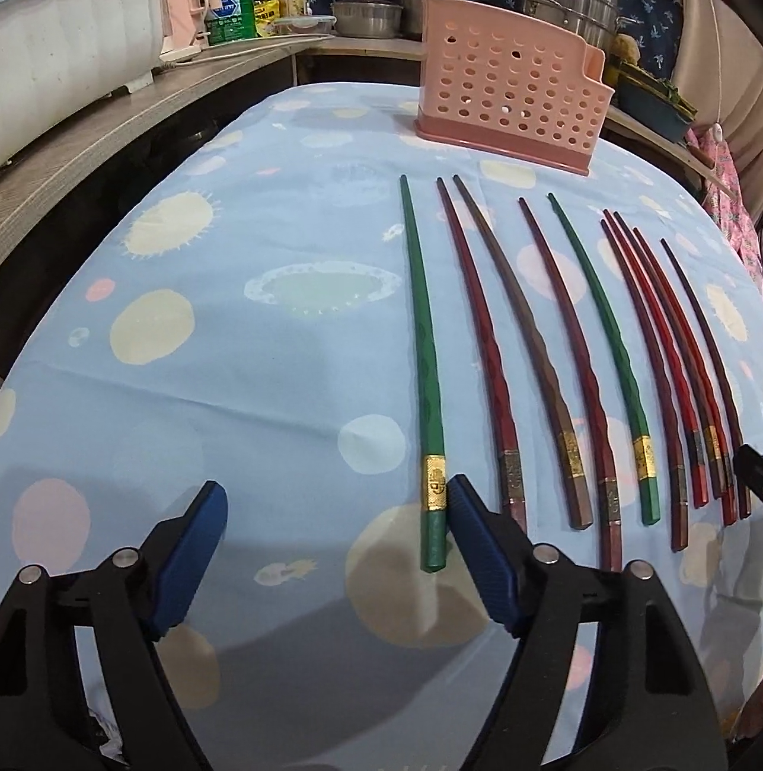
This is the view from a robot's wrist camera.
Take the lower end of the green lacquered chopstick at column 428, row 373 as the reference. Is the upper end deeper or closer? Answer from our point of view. deeper
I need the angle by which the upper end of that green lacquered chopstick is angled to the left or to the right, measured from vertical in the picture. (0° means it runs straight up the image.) 5 degrees left
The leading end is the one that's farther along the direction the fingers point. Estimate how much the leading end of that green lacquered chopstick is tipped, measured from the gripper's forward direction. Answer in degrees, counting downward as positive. -45
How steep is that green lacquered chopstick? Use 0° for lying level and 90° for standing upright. 0 degrees
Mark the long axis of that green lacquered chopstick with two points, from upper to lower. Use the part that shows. column 401, row 175 and column 434, row 572
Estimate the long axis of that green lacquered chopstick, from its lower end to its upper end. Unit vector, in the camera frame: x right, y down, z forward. [0.00, -0.87, 0.50]
